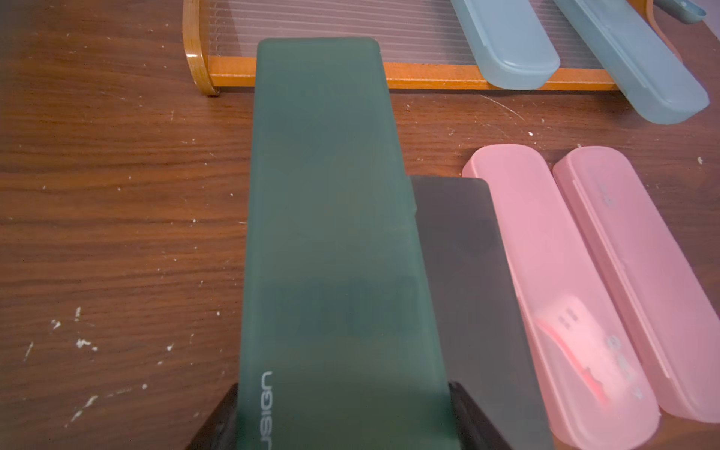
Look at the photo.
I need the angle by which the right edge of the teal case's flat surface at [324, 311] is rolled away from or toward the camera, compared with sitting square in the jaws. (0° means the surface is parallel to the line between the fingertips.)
4 deg away from the camera.

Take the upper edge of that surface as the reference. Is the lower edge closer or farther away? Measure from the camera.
Closer.

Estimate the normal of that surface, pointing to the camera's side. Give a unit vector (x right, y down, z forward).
(0.07, -0.47, -0.88)

